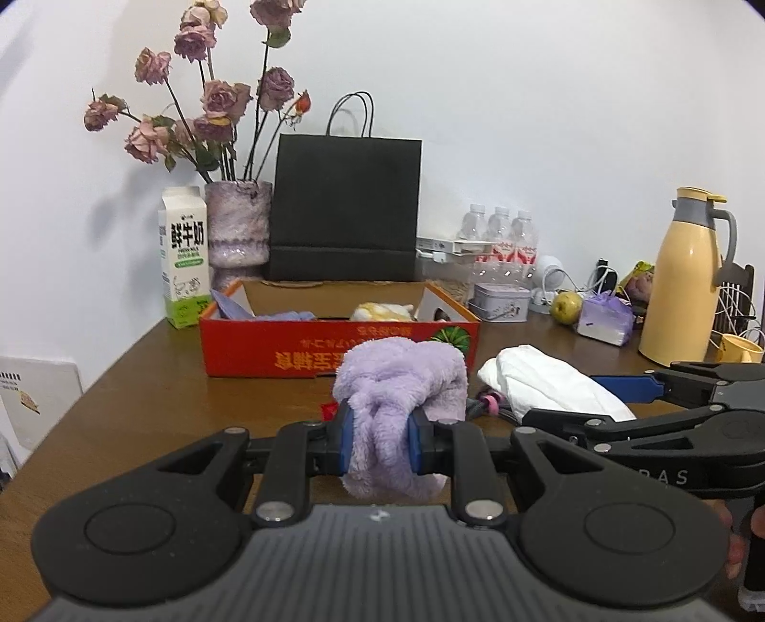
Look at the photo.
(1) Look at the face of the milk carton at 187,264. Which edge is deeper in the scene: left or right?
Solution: right
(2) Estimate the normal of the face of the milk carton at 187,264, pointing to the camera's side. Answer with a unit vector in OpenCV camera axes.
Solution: x=0.72, y=0.21, z=-0.66
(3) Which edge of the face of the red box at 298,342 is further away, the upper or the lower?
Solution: lower
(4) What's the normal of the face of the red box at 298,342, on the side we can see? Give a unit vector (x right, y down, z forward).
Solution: x=0.16, y=0.31, z=-0.94
